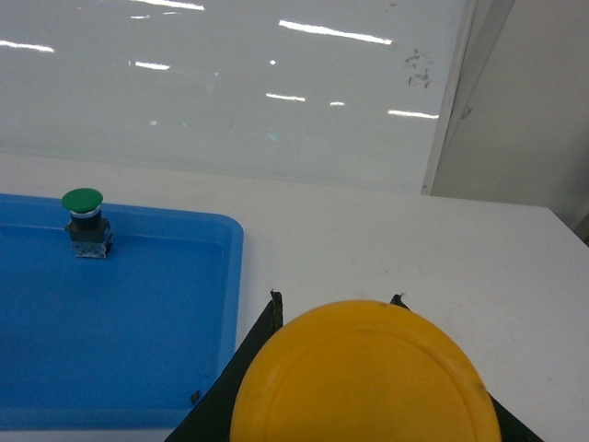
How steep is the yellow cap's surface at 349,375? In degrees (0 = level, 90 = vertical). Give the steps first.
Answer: Normal (right, down, forward): (-0.08, -0.49, -0.87)
Up: (0.18, -0.79, -0.59)
Result: 28°
